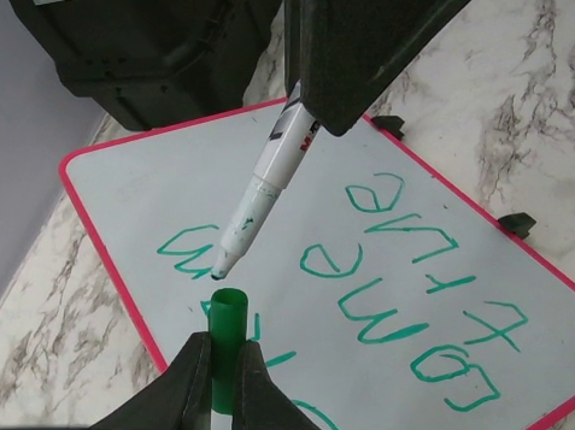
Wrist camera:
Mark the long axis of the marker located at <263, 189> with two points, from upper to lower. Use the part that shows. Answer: <314, 91> and <215, 279>
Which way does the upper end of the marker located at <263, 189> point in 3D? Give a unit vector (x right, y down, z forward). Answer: x=0.48, y=-0.86, z=-0.20
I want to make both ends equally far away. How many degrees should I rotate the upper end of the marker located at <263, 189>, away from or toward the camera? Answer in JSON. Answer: {"turn": "away", "degrees": 11}
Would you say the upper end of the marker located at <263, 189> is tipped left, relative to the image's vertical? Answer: no
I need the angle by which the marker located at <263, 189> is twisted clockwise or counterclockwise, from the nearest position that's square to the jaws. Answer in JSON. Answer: {"direction": "clockwise", "degrees": 29}
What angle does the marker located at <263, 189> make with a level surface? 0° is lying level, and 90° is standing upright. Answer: 26°
